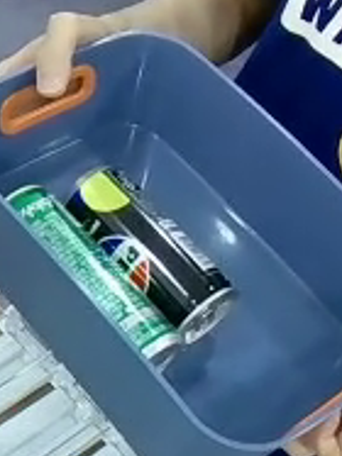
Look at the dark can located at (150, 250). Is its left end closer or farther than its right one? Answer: Farther.
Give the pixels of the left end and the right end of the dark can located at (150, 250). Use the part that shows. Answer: (77, 182) and (220, 319)
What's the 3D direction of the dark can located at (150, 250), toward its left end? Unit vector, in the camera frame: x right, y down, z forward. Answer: (-0.70, -0.67, 0.24)
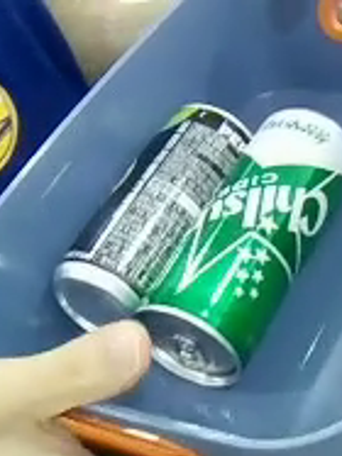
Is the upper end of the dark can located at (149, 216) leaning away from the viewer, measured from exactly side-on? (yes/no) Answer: Yes.
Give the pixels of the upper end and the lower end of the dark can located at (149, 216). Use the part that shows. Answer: (224, 110) and (78, 324)
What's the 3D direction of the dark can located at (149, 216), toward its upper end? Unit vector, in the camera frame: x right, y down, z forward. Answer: (0.47, -0.74, 0.48)
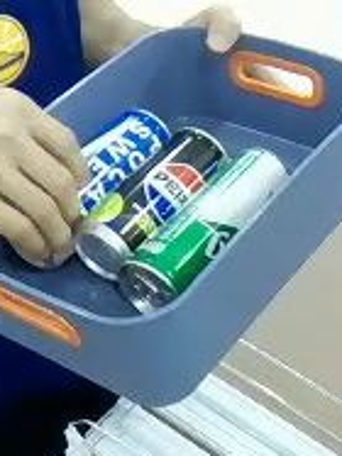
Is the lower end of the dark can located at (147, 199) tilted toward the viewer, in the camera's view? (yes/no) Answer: Yes.
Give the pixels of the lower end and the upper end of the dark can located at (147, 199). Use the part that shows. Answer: (84, 263) and (212, 136)
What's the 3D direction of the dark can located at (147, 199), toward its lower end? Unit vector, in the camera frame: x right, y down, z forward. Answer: (-0.58, 0.62, -0.53)
